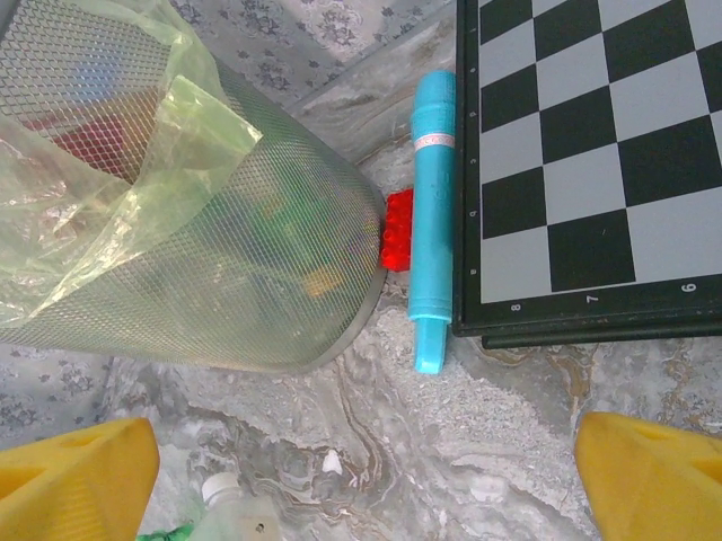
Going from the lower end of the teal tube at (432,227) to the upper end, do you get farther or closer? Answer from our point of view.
Farther.

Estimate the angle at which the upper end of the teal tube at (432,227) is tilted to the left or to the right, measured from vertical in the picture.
1° to the right.

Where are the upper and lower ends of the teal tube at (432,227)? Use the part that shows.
(433,71) and (430,373)

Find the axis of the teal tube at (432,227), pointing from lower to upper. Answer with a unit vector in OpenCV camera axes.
(0.05, -0.96, 0.26)

